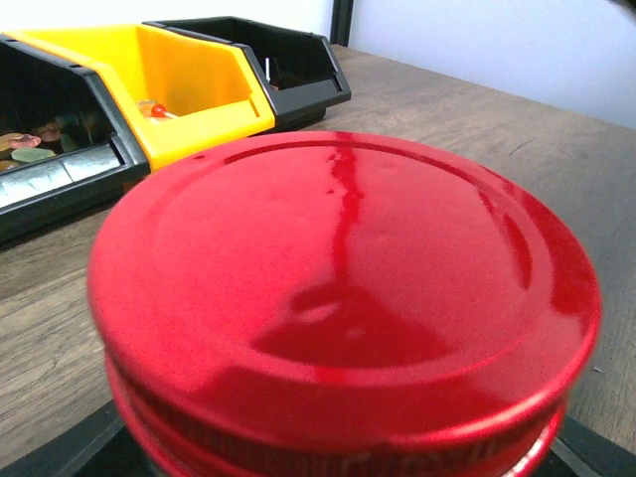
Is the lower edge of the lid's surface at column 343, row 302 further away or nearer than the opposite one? nearer
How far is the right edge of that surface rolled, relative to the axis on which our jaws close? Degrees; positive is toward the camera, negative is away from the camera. -3
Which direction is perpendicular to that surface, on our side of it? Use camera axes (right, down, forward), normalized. x=0.04, y=-0.75, z=-0.67
